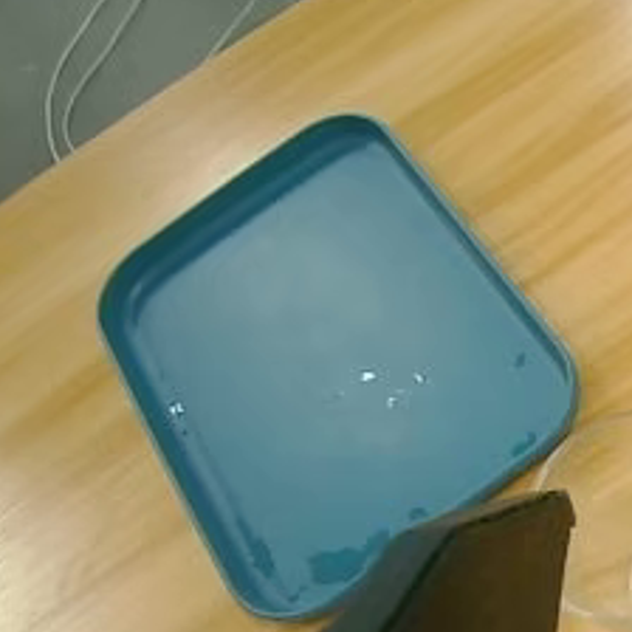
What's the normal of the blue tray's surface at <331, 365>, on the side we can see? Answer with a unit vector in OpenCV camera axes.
[-0.59, -0.49, -0.64]
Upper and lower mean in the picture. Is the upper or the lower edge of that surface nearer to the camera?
lower
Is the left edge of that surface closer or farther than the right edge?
farther
